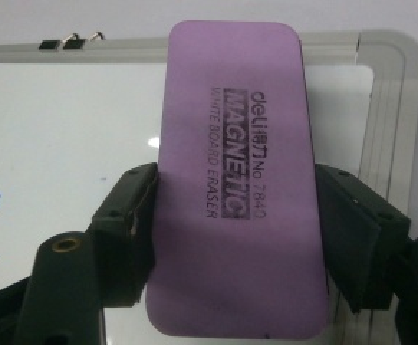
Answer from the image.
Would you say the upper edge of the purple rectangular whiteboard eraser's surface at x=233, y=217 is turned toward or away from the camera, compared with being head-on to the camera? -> away
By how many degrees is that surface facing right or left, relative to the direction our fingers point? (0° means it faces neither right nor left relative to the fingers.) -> left by 3 degrees
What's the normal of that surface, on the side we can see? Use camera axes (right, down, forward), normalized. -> x=-0.02, y=-0.29, z=-0.96
